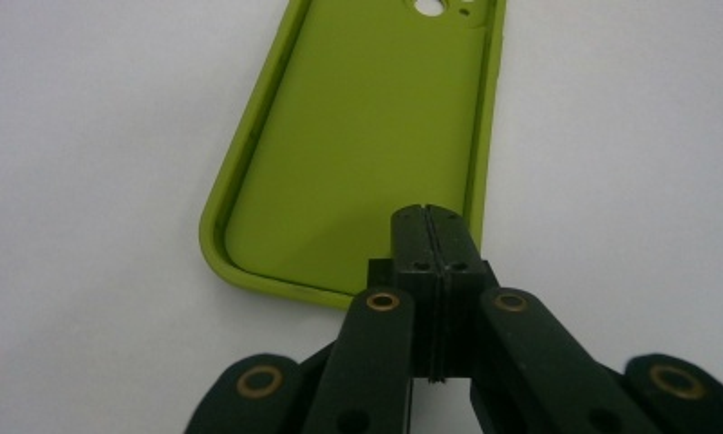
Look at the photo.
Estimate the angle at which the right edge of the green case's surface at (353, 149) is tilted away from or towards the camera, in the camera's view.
4° away
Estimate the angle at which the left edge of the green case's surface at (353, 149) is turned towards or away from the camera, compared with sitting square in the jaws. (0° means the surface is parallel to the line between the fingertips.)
7° towards
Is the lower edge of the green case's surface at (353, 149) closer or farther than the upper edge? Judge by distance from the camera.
closer
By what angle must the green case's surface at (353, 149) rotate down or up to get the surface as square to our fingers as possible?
turn it 38° down
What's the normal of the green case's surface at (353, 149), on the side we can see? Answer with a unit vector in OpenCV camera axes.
[0.07, -0.35, -0.93]
